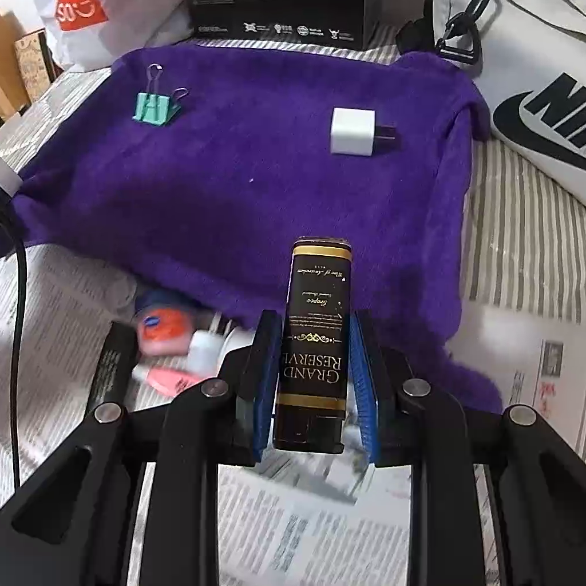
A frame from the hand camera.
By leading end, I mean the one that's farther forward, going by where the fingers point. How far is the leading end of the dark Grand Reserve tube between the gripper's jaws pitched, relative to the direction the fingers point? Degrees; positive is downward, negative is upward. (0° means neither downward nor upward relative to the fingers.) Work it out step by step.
Ends: upper (321, 238); lower (305, 451)
Axis, lower to upper (right, down, forward): (0.10, -0.95, 0.31)
Fingers: (0.06, -0.42, 0.91)
Result: -47
